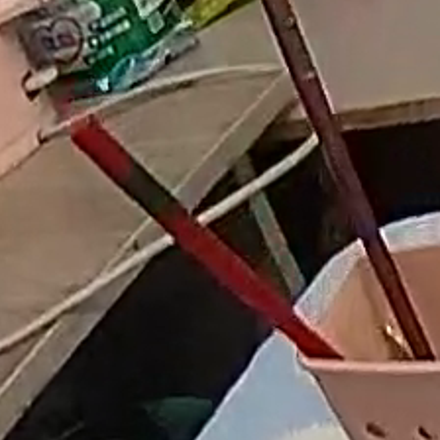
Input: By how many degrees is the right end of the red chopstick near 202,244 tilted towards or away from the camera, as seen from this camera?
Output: 30 degrees away
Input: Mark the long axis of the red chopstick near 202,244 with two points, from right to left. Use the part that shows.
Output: 334,363 and 74,122
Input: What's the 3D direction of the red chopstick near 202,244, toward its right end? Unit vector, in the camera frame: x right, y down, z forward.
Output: [0.64, 0.59, 0.49]
